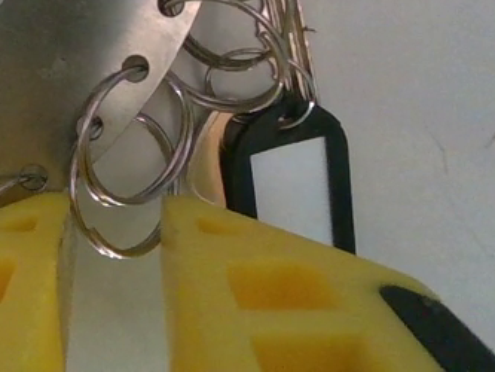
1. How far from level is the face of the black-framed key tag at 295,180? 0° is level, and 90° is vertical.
5 degrees
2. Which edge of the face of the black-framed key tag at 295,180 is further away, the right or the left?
right
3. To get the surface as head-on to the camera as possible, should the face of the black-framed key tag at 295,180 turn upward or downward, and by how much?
turn it 27 degrees up
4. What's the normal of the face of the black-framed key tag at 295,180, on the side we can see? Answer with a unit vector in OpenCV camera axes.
(0.41, 0.42, -0.81)
